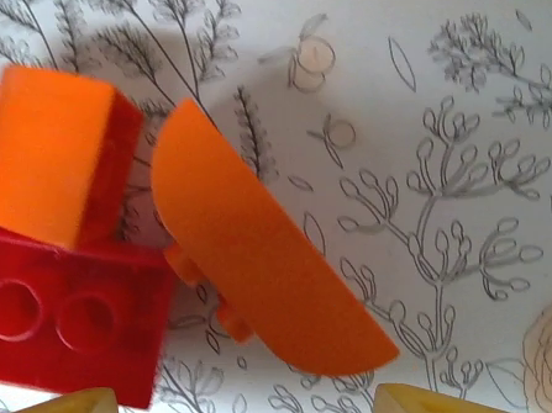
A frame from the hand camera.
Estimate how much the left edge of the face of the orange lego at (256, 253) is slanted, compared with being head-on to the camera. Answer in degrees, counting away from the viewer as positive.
-3
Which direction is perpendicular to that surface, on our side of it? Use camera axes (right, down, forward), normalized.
(0.09, 0.04, -1.00)
